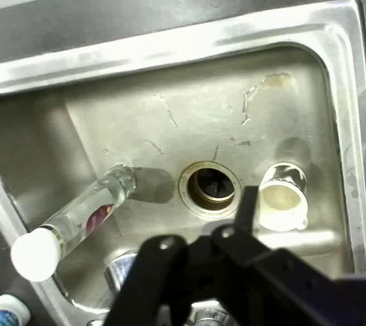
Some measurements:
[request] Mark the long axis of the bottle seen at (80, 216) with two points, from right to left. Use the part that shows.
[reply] (132, 170) and (16, 272)
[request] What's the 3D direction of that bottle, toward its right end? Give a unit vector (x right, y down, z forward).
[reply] [0.38, -0.45, 0.81]
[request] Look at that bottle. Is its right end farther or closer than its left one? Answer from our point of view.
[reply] farther
